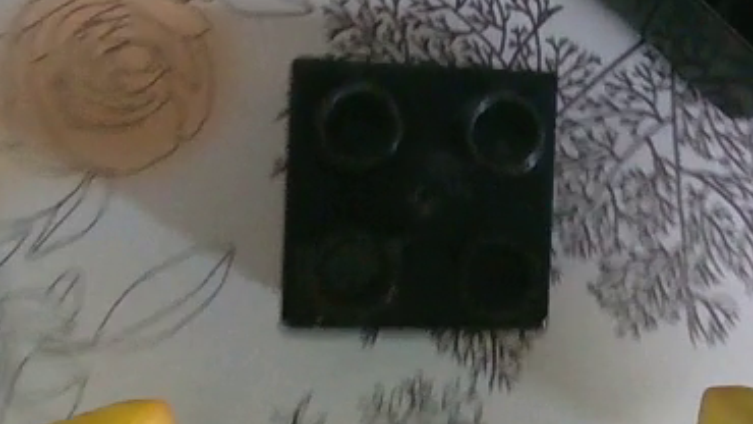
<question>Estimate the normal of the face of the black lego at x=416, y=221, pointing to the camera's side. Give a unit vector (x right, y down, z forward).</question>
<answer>[0.12, 0.10, -0.99]</answer>
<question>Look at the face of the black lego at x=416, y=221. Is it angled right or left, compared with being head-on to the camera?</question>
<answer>Right.</answer>
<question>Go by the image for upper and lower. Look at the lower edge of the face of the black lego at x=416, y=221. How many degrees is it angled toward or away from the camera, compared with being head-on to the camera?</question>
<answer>7° away.</answer>
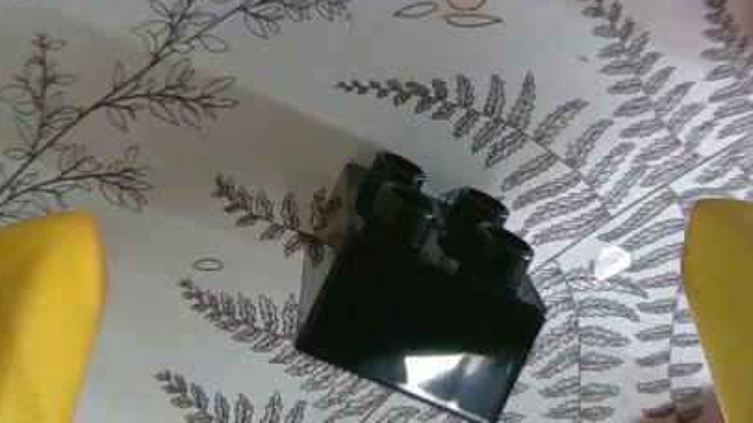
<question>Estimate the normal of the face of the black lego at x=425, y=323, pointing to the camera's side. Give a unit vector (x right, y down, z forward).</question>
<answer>[0.03, 0.33, -0.94]</answer>
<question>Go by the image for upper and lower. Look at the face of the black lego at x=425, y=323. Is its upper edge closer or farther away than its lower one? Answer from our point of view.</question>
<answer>Closer.</answer>
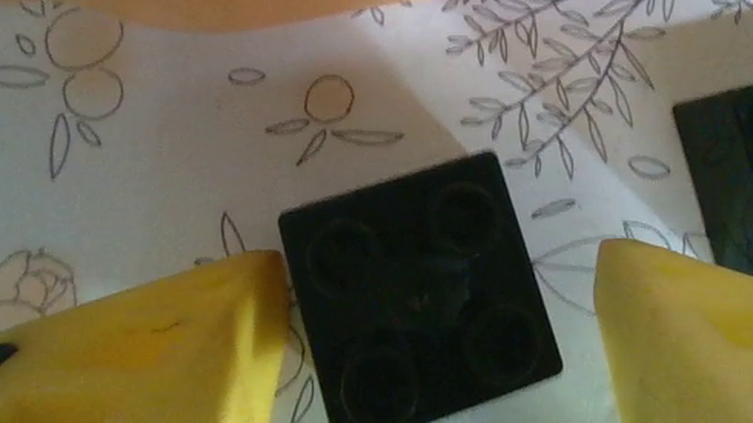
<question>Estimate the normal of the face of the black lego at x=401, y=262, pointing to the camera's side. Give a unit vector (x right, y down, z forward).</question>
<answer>[-0.15, 0.02, -0.99]</answer>
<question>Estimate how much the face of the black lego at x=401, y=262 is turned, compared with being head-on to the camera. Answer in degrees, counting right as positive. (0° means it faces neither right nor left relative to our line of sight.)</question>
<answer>-6</answer>
